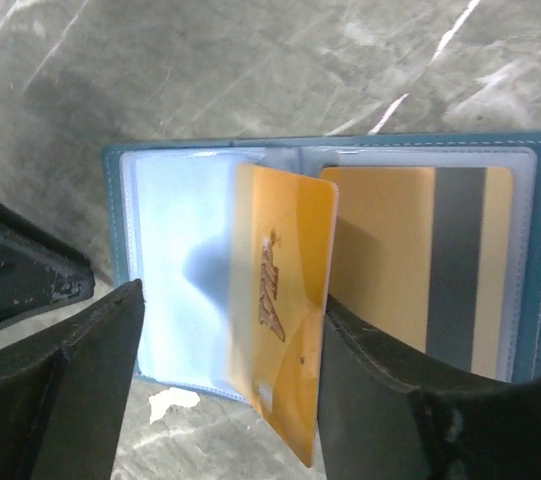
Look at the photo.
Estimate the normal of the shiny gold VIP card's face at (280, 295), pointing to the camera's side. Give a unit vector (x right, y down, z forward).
(-0.85, 0.06, -0.53)
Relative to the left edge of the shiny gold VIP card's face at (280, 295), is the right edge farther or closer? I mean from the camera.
Closer.
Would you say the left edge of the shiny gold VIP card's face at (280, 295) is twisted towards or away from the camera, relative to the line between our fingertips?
Away.
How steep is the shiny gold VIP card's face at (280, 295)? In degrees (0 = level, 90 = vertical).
37°.
